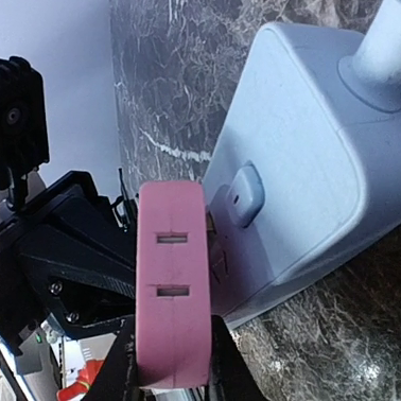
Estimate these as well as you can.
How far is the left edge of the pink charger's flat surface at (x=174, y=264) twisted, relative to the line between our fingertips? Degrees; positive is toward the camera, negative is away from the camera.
1
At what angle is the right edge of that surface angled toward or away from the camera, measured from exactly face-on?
1° away from the camera.
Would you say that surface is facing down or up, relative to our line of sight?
Up.
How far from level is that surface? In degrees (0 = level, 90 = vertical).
84°.
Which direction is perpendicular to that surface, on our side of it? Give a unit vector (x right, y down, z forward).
(0.07, -0.51, -0.86)
